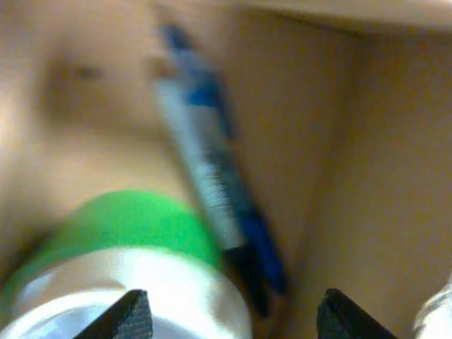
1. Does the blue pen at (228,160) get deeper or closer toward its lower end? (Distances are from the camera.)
deeper
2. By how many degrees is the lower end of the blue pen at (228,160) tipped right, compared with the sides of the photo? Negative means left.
21
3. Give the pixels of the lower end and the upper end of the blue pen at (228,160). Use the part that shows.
(279,294) and (173,19)
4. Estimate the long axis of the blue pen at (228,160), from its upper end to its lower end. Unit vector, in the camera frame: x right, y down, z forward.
[0.35, 0.89, 0.30]
